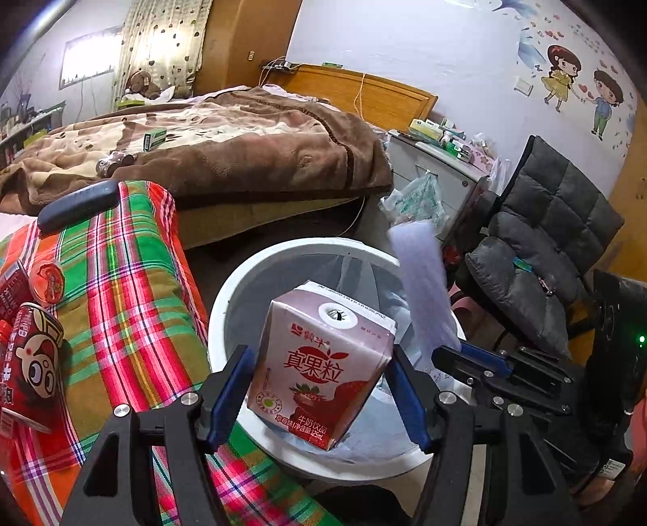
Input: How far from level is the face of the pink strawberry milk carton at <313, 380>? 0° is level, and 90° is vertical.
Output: 62 degrees.
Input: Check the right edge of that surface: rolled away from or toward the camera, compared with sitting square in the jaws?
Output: Toward the camera.
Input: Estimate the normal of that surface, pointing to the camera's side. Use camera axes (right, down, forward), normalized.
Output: x=-0.24, y=0.06, z=-0.97
